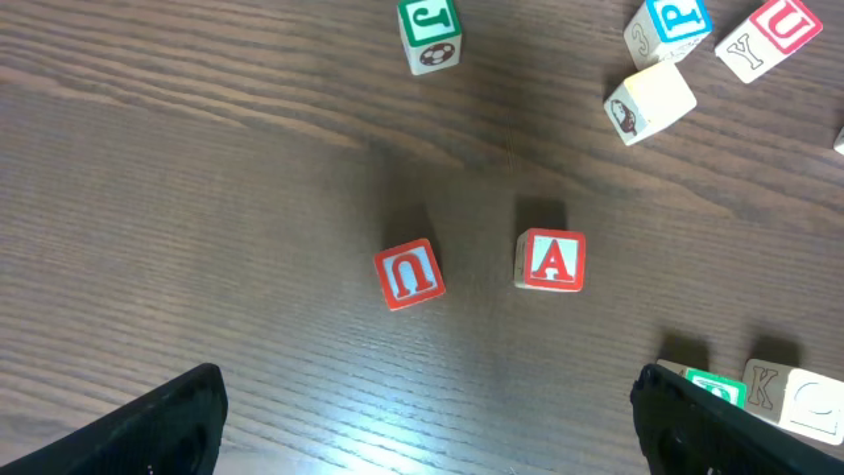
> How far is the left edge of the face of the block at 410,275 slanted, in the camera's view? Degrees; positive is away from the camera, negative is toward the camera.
2
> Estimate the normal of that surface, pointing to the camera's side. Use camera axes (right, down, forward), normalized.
(-0.01, -0.10, -0.99)
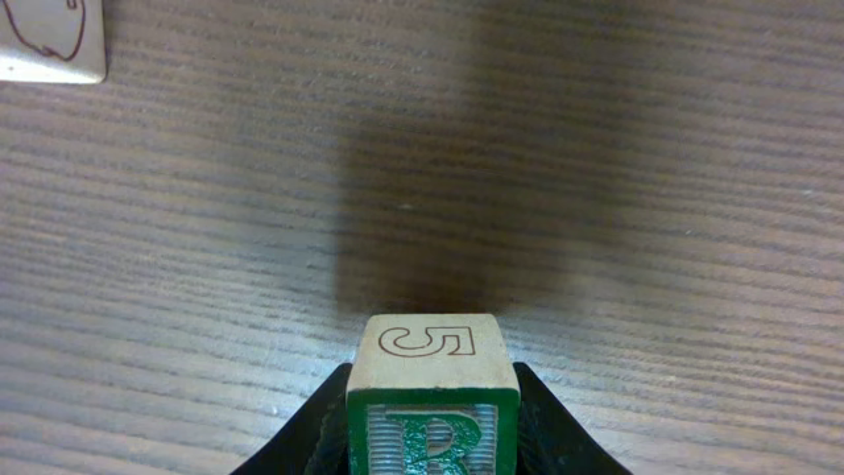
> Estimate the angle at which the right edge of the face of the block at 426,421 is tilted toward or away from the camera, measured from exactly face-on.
0 deg.
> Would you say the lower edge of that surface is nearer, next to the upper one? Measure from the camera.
No.
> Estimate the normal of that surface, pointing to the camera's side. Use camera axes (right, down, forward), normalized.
(0.00, 0.26, -0.97)
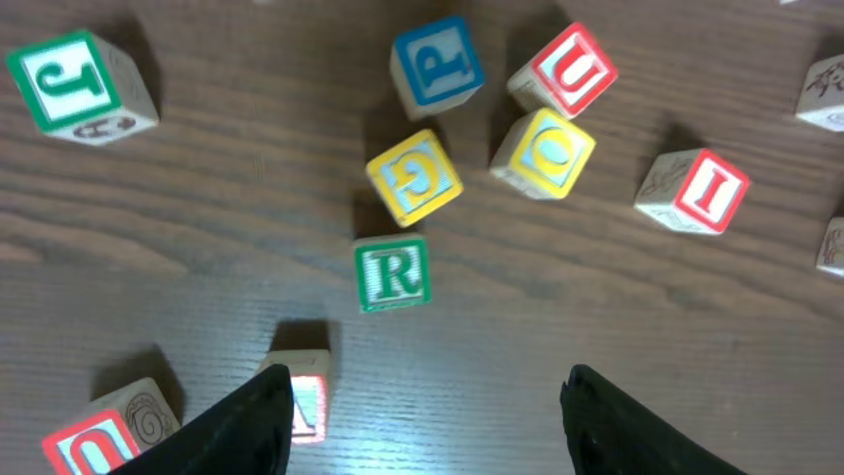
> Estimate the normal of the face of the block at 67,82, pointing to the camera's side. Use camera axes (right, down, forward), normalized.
(0.13, 0.08, -0.99)
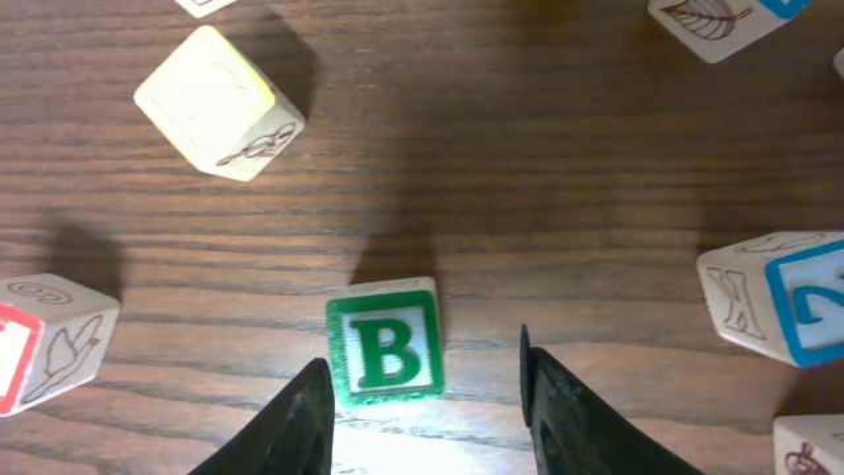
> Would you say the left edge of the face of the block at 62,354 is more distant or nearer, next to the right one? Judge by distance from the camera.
Nearer.
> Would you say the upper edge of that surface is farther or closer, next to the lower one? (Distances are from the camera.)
Closer.
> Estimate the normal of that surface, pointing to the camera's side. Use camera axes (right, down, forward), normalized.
(0.94, 0.34, -0.01)
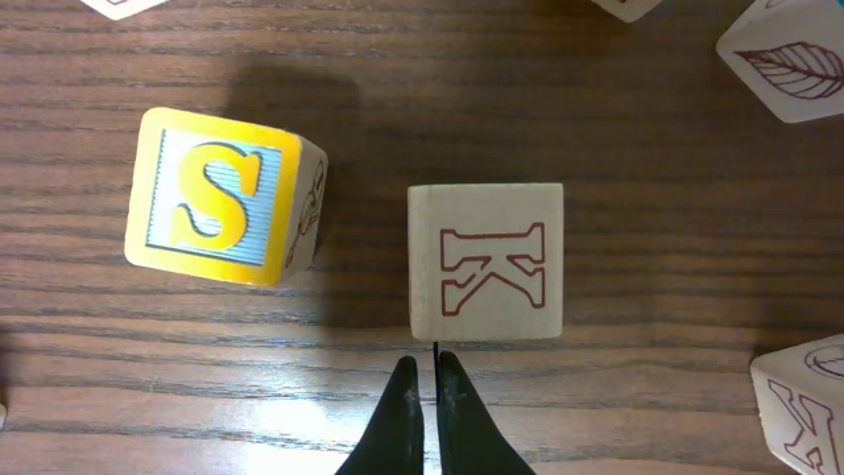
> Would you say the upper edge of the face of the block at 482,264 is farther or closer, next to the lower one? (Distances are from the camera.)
Closer.
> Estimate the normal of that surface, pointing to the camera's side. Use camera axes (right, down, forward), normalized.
(0.04, 0.08, -1.00)
